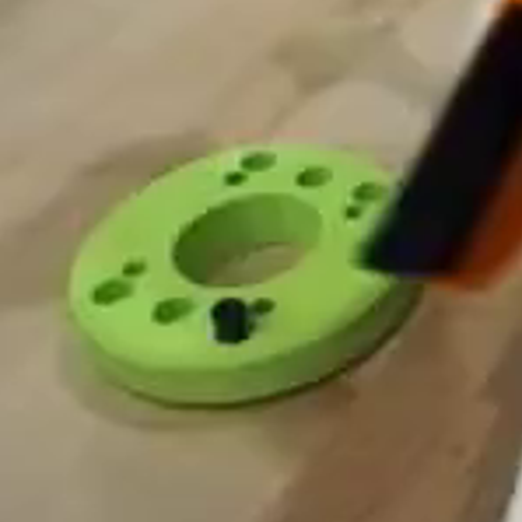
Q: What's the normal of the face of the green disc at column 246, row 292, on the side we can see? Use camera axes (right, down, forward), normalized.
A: x=-0.22, y=-0.71, z=-0.67
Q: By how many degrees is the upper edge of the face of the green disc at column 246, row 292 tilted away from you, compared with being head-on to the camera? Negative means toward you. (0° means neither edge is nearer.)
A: 45
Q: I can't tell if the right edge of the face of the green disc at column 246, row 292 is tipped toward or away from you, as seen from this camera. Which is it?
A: toward me
